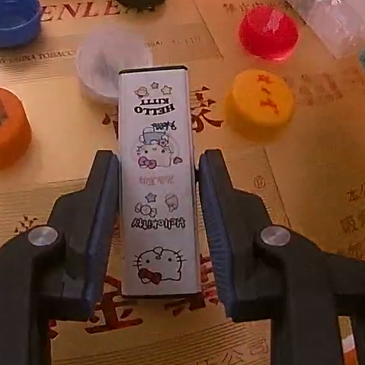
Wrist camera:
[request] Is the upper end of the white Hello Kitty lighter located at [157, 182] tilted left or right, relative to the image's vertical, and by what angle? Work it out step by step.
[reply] Ends: upper [152, 67]; lower [163, 295]
Result: 3 deg left.
